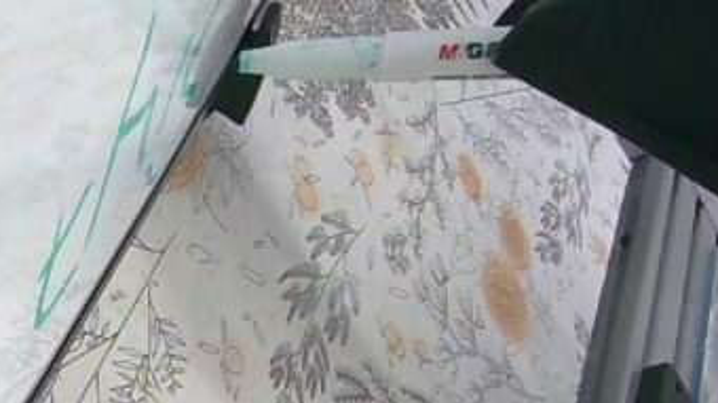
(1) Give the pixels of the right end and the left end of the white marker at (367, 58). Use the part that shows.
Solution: (511, 52) and (238, 62)
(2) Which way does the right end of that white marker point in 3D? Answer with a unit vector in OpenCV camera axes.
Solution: x=0.99, y=0.11, z=-0.05
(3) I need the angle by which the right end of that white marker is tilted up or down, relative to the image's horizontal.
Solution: up by 2°
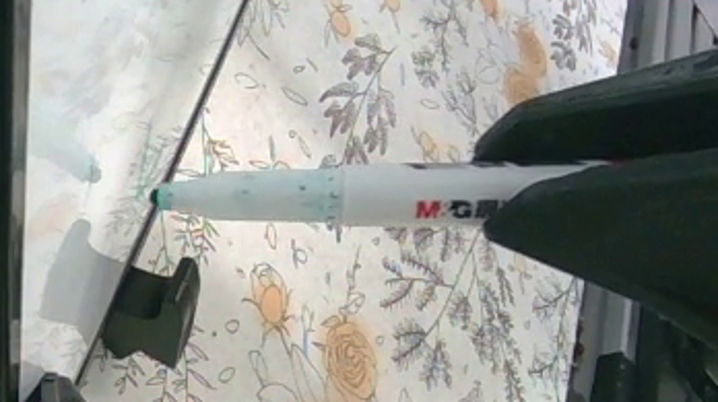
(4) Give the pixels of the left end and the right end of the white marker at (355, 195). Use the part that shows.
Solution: (153, 203) and (590, 185)
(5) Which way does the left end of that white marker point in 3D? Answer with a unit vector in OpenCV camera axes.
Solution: x=-1.00, y=0.03, z=0.09
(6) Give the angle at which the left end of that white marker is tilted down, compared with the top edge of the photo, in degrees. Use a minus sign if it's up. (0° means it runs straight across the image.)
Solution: 2
